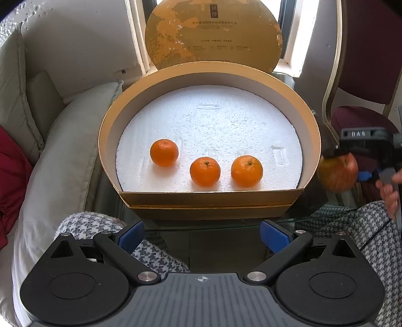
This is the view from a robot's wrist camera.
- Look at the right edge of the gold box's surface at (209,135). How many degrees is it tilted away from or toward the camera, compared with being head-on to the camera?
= 0 deg.
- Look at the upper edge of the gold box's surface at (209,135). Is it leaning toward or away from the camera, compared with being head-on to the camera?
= Away.
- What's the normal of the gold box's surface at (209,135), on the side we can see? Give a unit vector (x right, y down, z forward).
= [-0.03, -0.56, -0.83]
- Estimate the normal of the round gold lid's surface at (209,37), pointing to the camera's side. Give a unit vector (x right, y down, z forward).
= [0.02, 0.30, -0.95]
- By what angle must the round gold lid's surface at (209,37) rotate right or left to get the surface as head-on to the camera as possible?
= Turn it 4 deg left.
